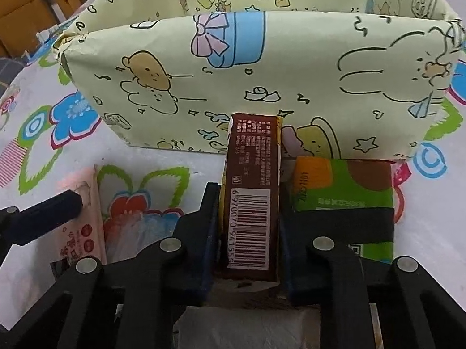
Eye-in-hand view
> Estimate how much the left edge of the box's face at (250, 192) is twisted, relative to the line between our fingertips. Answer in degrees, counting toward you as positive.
0
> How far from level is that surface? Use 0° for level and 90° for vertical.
9°
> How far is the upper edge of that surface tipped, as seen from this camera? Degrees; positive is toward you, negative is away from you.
-25
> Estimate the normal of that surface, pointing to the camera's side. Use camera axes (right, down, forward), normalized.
x=-0.04, y=-0.48, z=-0.88
